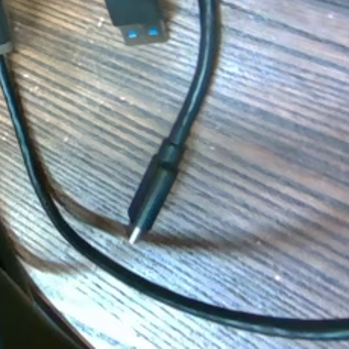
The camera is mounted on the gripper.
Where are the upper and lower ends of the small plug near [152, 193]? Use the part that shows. [174, 143] and [130, 243]
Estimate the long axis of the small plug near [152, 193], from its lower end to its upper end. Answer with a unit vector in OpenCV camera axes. (0.39, -0.88, -0.27)
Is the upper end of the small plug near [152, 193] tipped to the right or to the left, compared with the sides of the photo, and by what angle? 24 deg right
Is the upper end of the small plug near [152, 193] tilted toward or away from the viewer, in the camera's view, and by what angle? 18 deg toward
